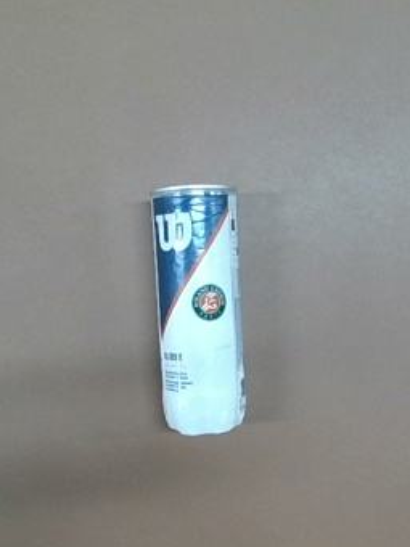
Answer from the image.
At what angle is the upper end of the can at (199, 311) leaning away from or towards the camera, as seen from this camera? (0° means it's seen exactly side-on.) 6 degrees towards
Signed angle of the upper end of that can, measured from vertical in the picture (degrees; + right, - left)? -2
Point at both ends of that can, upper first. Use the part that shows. (195, 185) and (203, 434)
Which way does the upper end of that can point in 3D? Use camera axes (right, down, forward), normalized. x=-0.03, y=-1.00, z=-0.03
